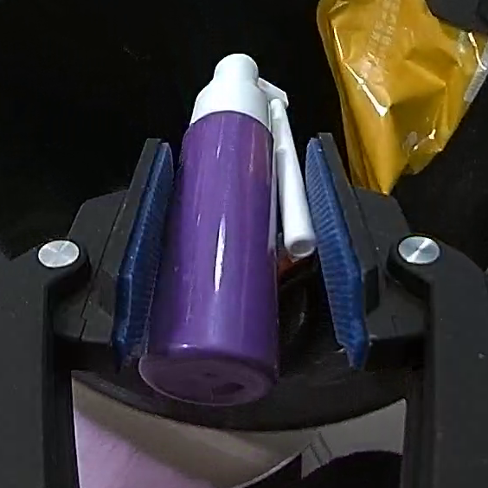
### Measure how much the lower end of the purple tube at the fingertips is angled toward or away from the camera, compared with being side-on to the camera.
35 degrees toward.

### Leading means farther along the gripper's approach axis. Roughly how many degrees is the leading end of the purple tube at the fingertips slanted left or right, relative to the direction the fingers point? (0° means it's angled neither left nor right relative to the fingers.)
2 degrees right.

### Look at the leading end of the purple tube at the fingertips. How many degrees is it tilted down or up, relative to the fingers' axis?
17 degrees up.

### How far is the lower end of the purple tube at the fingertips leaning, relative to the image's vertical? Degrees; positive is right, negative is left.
-4

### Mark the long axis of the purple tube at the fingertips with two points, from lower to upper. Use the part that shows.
(210, 405) and (230, 111)

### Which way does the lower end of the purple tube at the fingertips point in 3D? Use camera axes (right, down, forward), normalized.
(-0.03, 0.83, -0.56)

